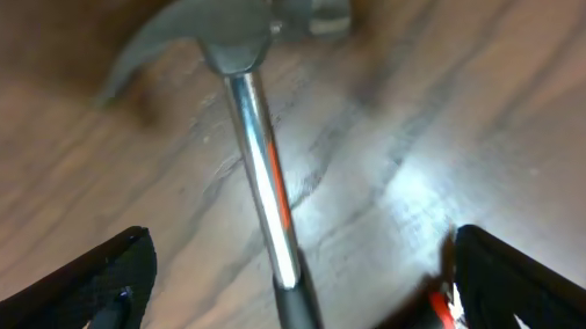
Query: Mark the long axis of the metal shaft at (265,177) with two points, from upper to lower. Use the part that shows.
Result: (239,75) and (293,287)
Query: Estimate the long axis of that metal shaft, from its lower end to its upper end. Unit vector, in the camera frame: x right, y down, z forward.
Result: [-0.18, -0.84, -0.51]
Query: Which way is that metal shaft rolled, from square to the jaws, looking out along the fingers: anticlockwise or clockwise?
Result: anticlockwise
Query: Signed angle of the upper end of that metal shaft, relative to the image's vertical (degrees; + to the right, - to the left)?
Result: -14
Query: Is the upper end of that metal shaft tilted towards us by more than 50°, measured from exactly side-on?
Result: no
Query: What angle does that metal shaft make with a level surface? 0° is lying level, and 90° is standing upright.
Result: 1°
